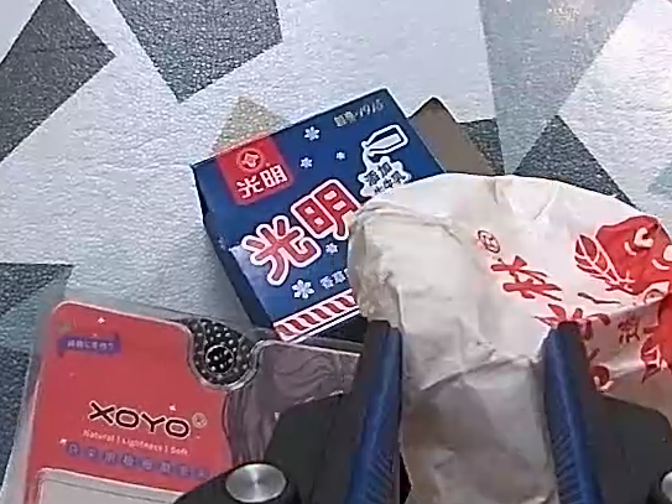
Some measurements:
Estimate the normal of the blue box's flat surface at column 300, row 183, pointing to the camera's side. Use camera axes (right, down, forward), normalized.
x=0.03, y=-0.45, z=-0.89
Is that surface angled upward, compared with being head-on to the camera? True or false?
true
